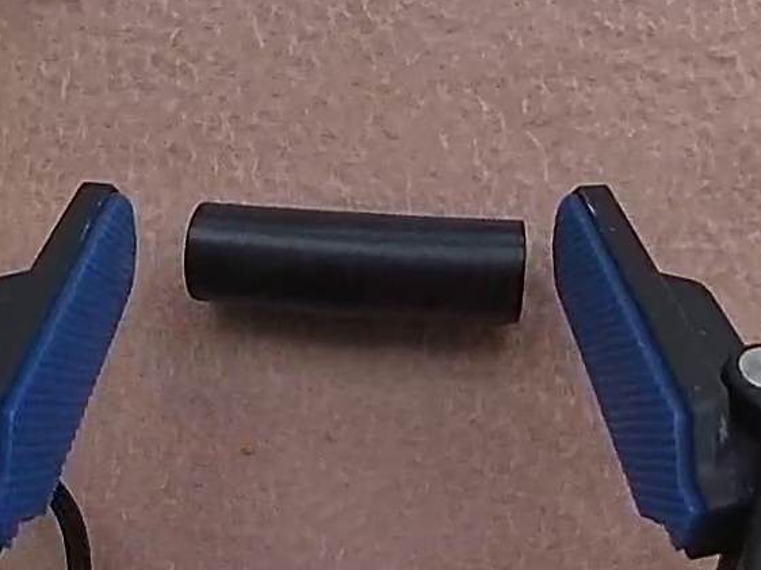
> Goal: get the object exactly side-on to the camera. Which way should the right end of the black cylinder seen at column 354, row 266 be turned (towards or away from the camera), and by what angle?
Turn it away from the camera by 6°.
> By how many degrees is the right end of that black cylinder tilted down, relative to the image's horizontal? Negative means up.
4
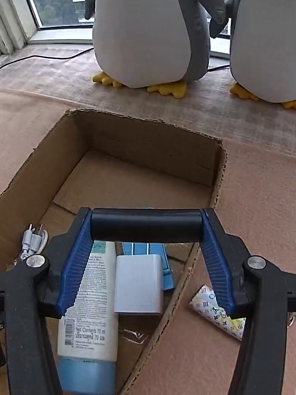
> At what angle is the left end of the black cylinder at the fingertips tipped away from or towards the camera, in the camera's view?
Away from the camera by 1°.
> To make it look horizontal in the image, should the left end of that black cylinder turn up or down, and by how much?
Turn it down by 1°.
